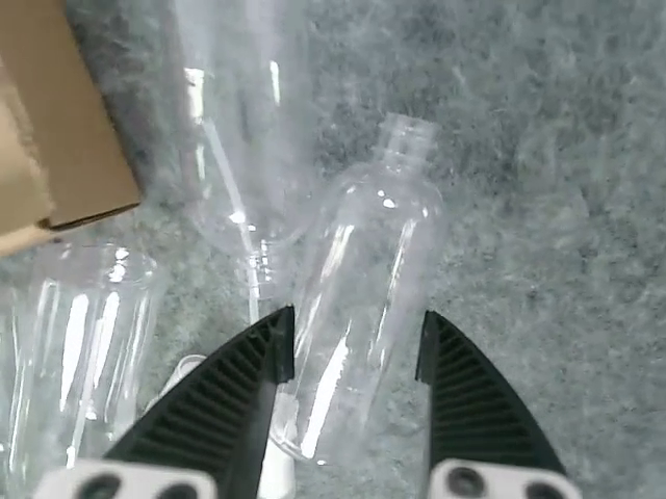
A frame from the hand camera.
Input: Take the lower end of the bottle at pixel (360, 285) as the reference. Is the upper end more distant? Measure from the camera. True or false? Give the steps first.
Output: Ends: upper (411, 117); lower (306, 461)
Axis, lower to upper (right, down, forward): x=0.27, y=-0.93, z=-0.24
Result: False.
